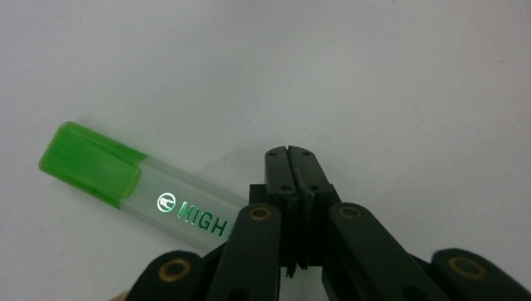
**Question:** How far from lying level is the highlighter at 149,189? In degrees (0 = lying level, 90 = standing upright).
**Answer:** 11 degrees

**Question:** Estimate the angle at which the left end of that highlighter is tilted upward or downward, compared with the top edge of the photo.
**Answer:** 26 degrees up

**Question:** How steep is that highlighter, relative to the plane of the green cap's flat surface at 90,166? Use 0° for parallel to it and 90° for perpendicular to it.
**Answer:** 7 degrees

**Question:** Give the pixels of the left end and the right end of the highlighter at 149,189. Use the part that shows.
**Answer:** 48,141 and 233,229

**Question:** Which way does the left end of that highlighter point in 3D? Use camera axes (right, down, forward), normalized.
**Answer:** x=-0.89, y=-0.45, z=-0.09

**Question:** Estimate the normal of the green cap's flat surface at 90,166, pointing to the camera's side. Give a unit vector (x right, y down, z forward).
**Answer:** x=0.03, y=-0.13, z=-0.99

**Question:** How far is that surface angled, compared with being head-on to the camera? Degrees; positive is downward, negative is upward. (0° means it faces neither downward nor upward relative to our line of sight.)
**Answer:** -5

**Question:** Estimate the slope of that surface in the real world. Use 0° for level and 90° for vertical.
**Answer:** 4 degrees

